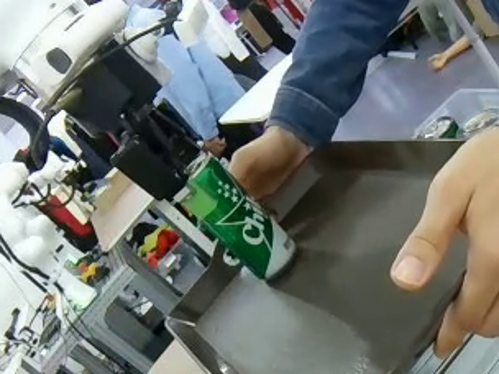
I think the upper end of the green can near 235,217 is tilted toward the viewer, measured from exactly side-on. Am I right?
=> yes
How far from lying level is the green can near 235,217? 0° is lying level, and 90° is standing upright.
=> 82°
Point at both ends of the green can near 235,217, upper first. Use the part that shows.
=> 188,166 and 283,269
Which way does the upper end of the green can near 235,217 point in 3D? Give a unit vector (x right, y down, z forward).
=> [-0.61, -0.69, -0.39]
